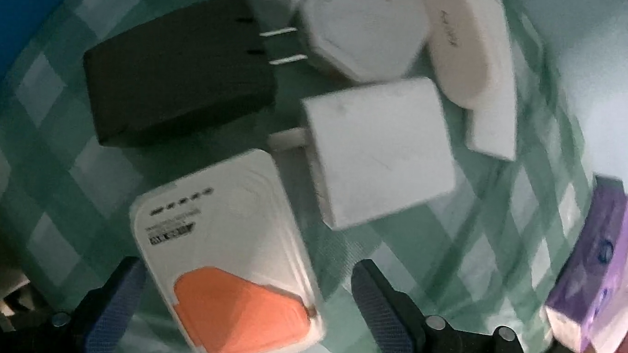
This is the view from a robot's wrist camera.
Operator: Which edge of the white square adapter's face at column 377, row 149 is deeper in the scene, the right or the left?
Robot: the right edge
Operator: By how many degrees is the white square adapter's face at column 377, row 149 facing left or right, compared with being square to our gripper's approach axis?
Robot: 1 degree left
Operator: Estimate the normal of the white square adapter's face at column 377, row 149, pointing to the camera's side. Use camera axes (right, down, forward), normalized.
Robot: (0.21, 0.09, -0.97)
